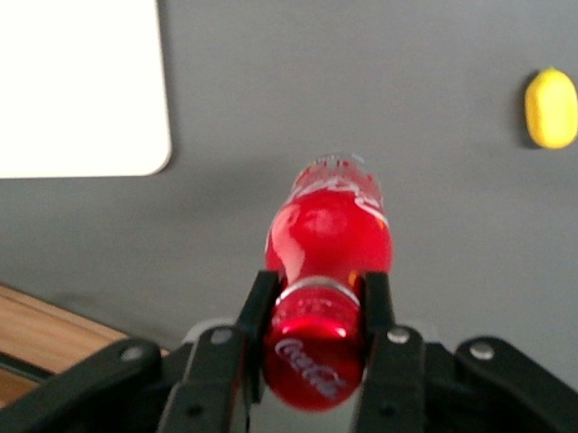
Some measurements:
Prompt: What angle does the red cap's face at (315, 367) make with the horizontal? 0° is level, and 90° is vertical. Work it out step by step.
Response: Normal (right, down, forward): [-0.14, 0.34, -0.93]
Up: [-0.07, 0.38, -0.92]
Result: 5 degrees

